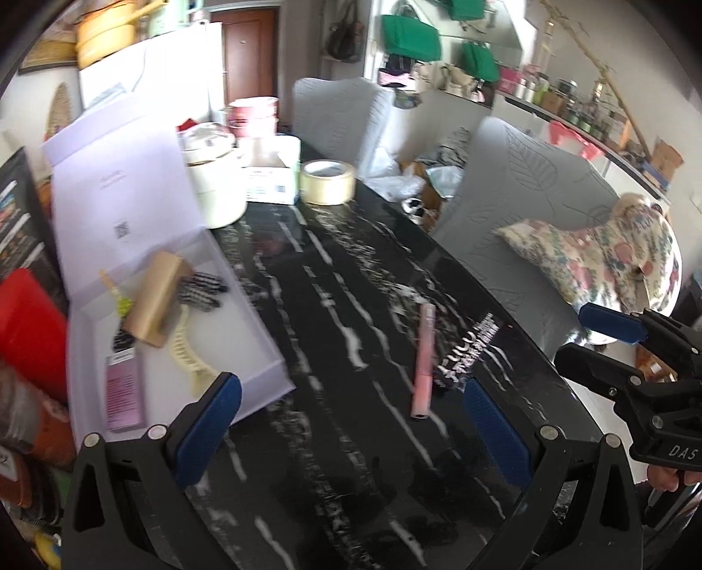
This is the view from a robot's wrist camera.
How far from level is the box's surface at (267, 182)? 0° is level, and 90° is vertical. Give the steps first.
Normal (right, down, forward): [-0.08, 0.72, -0.69]
Up: [0.07, -0.68, -0.73]
Result: 89°.

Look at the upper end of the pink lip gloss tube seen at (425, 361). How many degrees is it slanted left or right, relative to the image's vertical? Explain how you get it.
Ends: upper (428, 303); lower (419, 419)
Result: Right by 4°.

